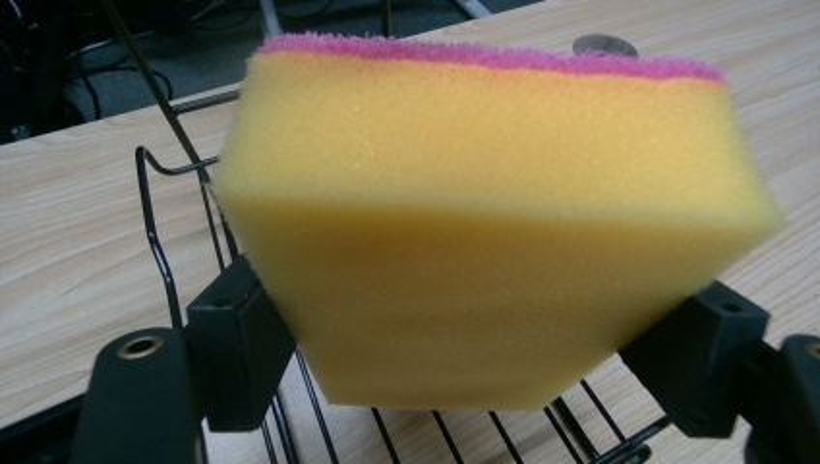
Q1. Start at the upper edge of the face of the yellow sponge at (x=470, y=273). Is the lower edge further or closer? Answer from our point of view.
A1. Further

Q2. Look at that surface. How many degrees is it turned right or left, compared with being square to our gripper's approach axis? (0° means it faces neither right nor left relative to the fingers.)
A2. 3 degrees left

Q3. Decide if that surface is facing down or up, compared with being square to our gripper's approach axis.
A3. Down

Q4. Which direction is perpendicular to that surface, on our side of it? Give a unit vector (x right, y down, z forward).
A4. x=-0.04, y=0.83, z=-0.56

